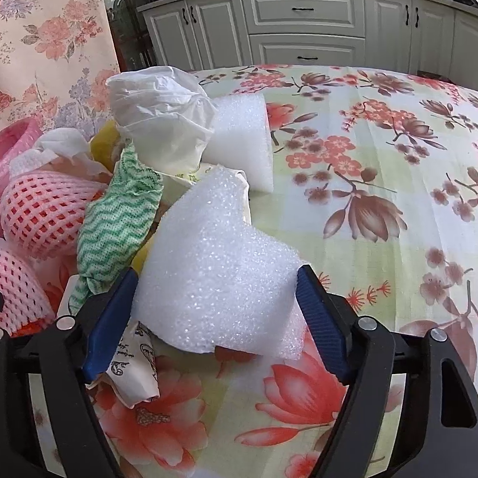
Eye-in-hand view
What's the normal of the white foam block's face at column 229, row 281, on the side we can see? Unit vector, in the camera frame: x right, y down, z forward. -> [0.50, -0.19, -0.84]
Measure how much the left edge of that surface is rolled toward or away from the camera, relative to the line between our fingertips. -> 26° toward the camera
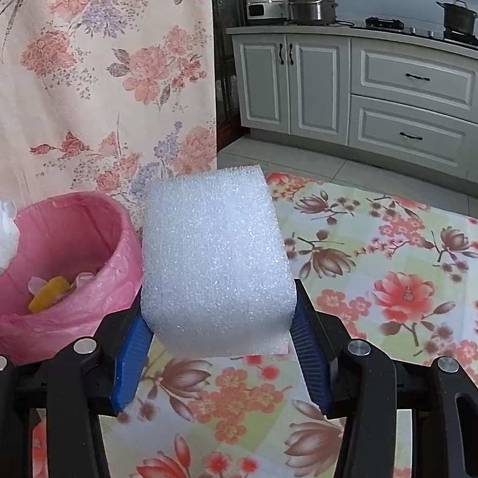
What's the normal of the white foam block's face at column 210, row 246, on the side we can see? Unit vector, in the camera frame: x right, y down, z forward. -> [-0.08, -0.54, -0.84]
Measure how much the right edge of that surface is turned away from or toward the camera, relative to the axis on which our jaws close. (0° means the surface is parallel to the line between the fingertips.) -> 7° toward the camera
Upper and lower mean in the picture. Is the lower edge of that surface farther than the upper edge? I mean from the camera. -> no
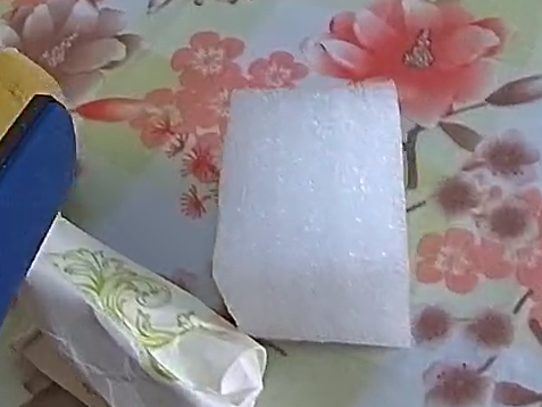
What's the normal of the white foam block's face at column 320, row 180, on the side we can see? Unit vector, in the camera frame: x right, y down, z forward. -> [-0.10, -0.45, -0.89]
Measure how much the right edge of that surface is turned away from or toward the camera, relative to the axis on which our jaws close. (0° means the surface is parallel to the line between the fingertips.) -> 2° toward the camera
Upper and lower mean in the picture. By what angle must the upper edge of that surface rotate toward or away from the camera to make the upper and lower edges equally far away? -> turn it 28° toward the camera
